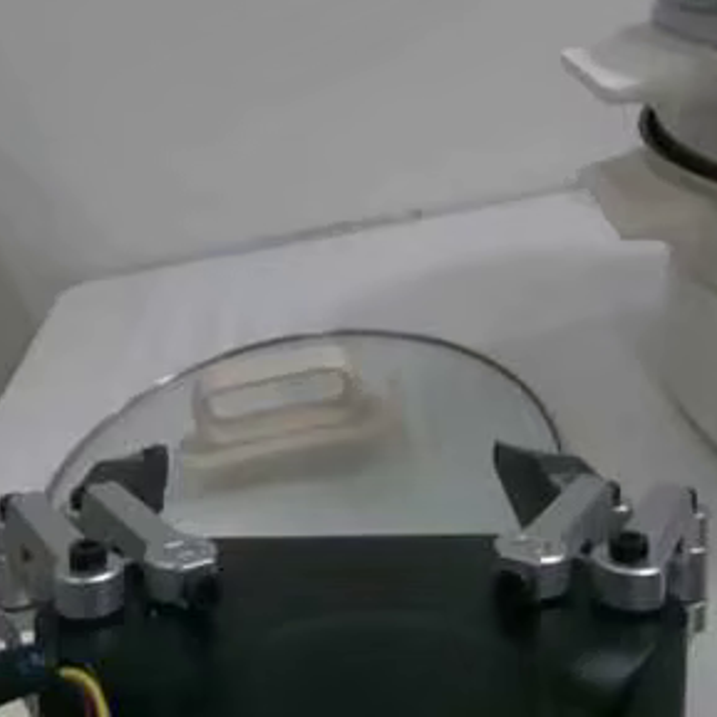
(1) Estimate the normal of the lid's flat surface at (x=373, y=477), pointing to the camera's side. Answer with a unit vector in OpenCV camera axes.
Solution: [-0.15, -0.84, -0.53]
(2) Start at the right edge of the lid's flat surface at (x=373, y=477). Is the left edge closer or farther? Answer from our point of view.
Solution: Farther
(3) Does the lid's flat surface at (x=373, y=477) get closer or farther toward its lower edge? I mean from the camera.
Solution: Closer
